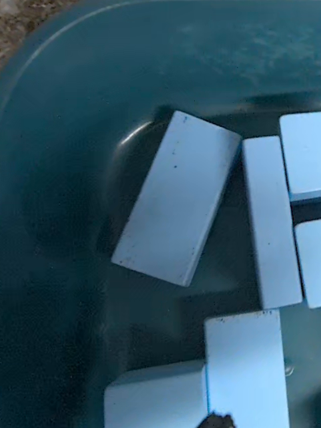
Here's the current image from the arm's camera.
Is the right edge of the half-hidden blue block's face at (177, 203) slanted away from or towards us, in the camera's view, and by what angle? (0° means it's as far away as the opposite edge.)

9° towards

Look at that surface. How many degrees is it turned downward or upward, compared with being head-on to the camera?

9° up

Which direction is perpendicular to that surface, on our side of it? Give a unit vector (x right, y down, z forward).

x=-0.18, y=-0.14, z=-0.97

